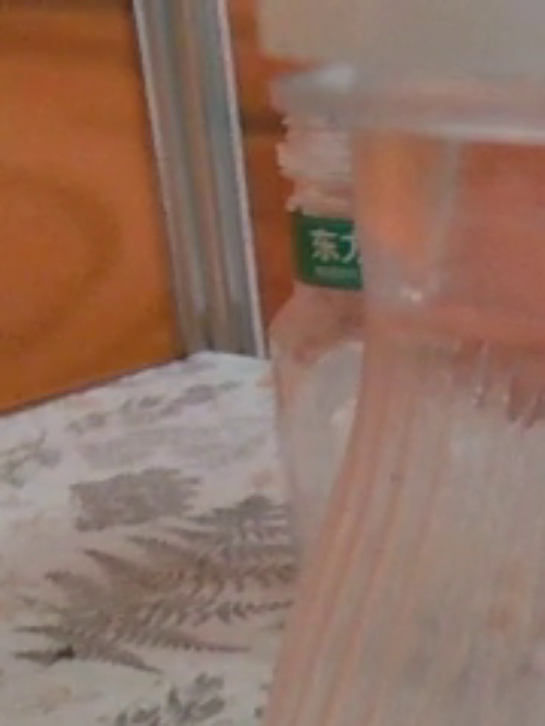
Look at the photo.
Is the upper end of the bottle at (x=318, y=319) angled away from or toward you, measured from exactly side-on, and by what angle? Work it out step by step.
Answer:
Ends: upper (x=325, y=64); lower (x=312, y=549)
Axis, lower to upper (right, down, forward): x=0.06, y=-0.99, z=-0.13
Result: toward by 6°
